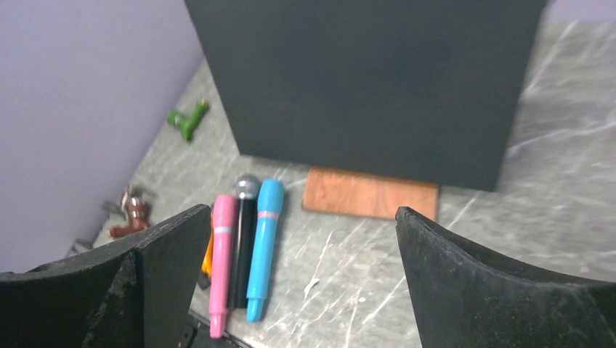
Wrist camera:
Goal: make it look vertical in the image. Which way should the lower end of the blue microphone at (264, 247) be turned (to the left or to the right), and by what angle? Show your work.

Ends: lower (253, 322); upper (274, 178)
Result: Turn it to the right by 8 deg.

